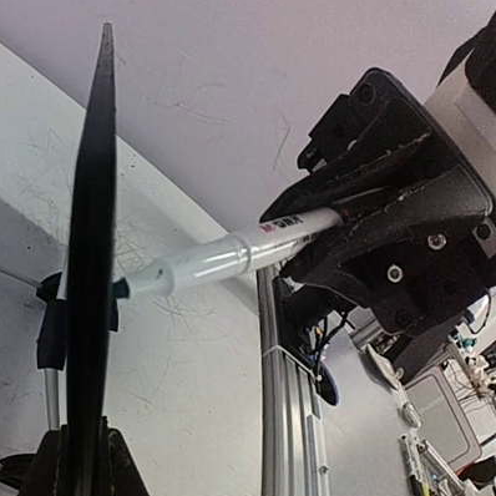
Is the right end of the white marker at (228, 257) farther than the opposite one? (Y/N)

Y

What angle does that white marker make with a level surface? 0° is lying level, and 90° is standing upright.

27°

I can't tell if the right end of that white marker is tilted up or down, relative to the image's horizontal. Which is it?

Up

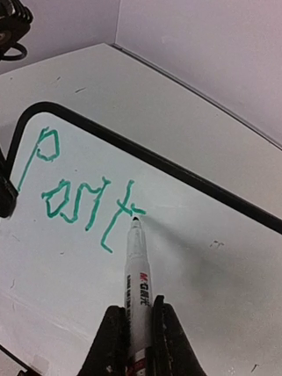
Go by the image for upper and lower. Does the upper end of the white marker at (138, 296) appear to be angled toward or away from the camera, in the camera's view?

Away

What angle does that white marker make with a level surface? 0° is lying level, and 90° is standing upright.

27°

